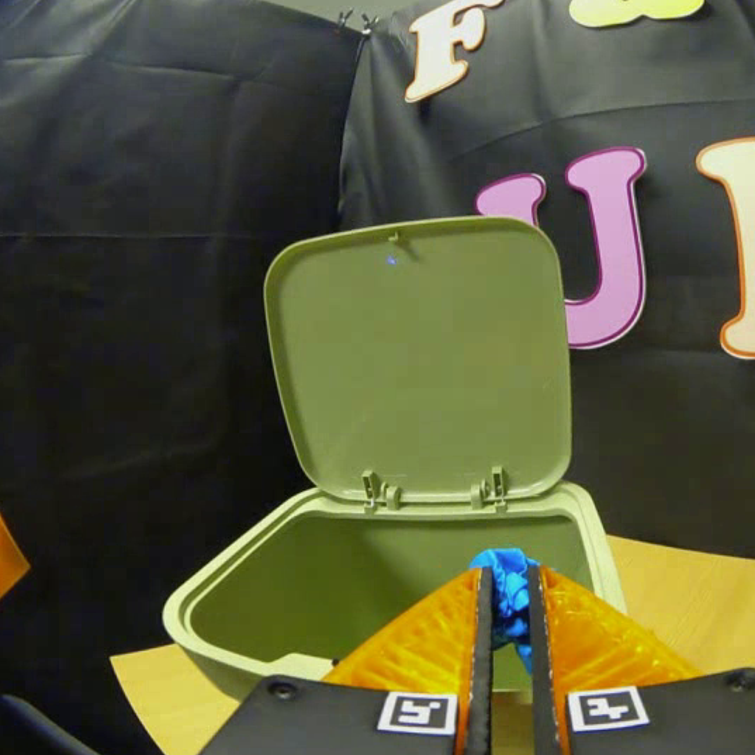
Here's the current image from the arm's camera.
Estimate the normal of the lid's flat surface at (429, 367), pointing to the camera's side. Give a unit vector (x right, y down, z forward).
[-0.26, 0.19, -0.95]
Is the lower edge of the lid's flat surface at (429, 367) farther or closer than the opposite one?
Farther.
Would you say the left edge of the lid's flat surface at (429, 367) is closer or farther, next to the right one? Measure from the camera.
Farther.
